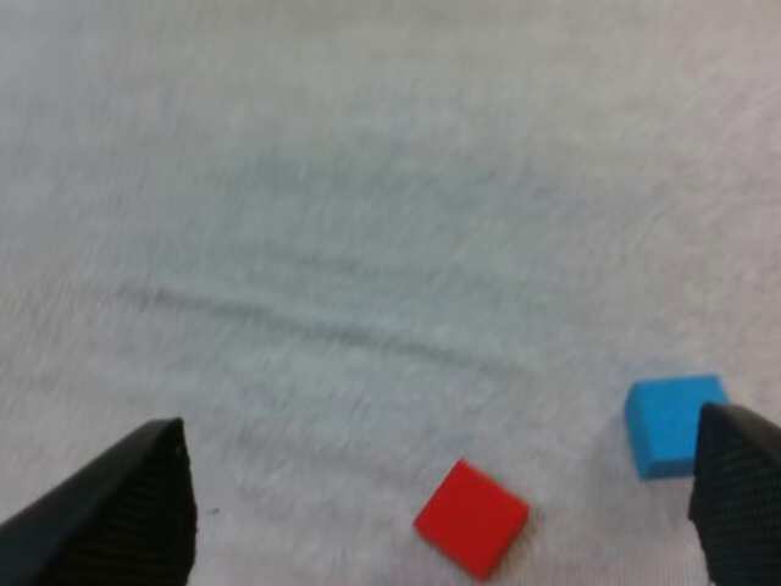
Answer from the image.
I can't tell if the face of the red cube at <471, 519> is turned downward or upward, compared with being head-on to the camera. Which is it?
Up

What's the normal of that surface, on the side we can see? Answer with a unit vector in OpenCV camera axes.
[-0.14, -0.46, -0.88]

